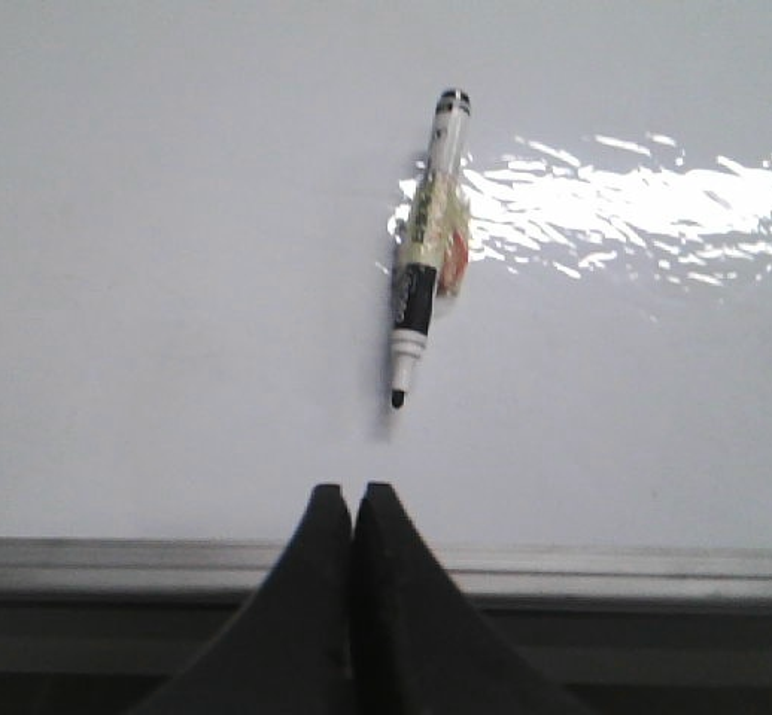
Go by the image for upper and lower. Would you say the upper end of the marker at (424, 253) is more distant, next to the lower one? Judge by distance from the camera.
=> yes
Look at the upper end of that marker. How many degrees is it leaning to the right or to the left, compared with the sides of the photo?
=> right by 12°
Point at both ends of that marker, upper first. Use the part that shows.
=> (458, 89) and (392, 406)
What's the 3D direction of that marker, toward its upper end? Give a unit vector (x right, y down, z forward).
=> [0.20, -0.95, 0.22]
